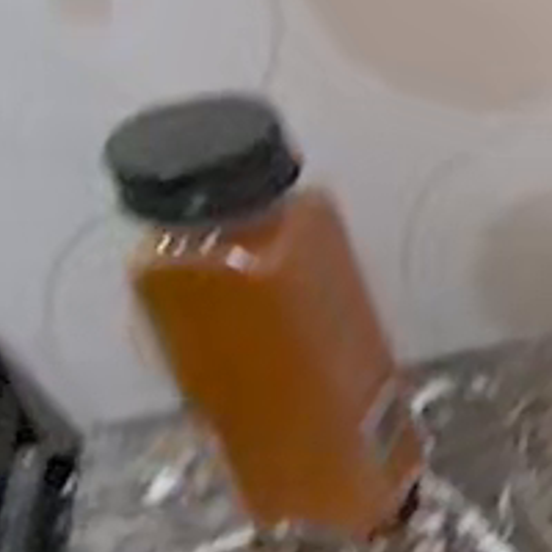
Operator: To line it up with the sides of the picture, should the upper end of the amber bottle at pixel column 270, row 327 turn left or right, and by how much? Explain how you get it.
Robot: Ends: upper column 177, row 99; lower column 357, row 540
Result: turn it 22 degrees right
